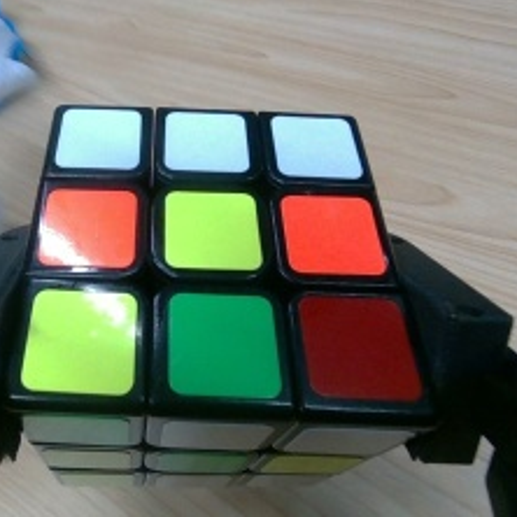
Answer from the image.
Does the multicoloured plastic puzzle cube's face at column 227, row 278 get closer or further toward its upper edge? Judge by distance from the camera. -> Further
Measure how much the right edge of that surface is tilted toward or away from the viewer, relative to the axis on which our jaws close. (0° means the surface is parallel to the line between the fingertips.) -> 1° toward
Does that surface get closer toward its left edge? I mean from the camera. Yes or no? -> Yes
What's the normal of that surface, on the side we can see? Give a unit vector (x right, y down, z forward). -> (0.19, -0.50, -0.85)
